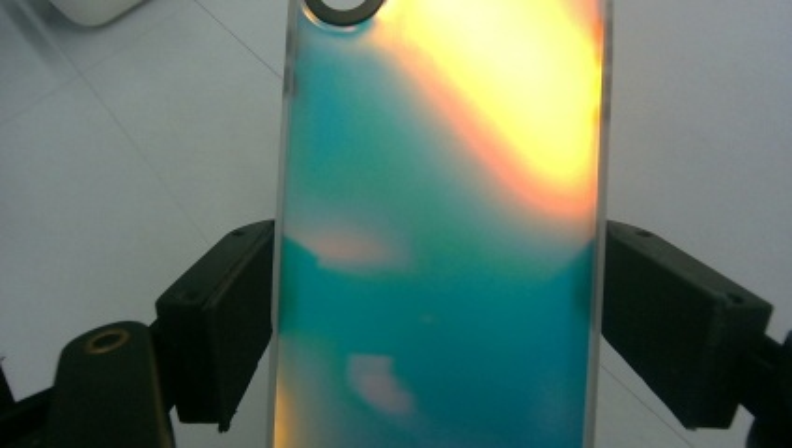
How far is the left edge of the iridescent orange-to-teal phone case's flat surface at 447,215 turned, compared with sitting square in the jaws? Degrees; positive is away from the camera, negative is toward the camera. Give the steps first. Normal (right, down, forward): (-0.02, 0.02, -1.00)
Line between the fingertips: (1.00, 0.01, 0.01)
Result: 2
